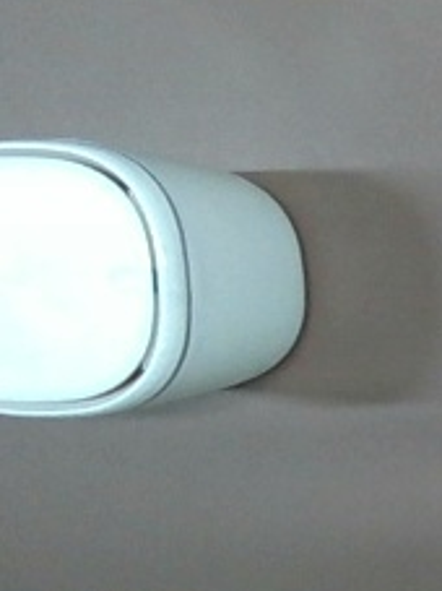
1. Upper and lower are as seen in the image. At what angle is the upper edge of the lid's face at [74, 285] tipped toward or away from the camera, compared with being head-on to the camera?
Toward by 2°
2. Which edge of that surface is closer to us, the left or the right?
Right
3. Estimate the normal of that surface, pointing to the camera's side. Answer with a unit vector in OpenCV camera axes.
x=-0.48, y=0.03, z=-0.88
